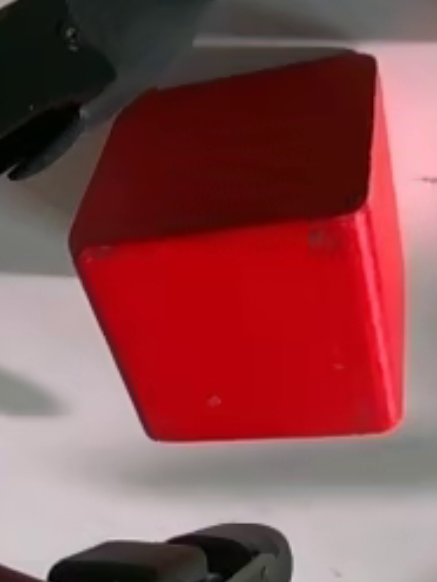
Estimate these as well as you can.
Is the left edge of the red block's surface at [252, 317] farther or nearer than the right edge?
Farther
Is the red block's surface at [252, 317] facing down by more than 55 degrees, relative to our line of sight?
Nope
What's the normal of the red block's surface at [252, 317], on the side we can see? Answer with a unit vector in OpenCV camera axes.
(-0.17, 0.59, -0.79)
